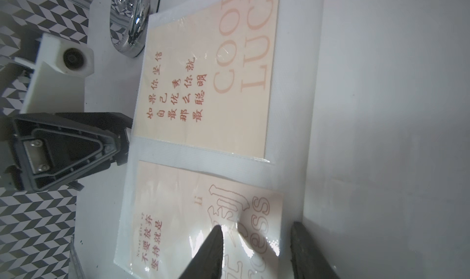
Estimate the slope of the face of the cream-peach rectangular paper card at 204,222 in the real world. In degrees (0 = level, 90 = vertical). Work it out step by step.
Normal (right, down, forward): [-0.50, -0.03, -0.86]
Up: [-0.58, -0.02, -0.81]
Result: 5°
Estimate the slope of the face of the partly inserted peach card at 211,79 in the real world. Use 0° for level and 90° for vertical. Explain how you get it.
Normal (right, down, forward): [-0.55, -0.08, -0.83]
Up: [-0.58, -0.02, -0.81]
Result: 4°
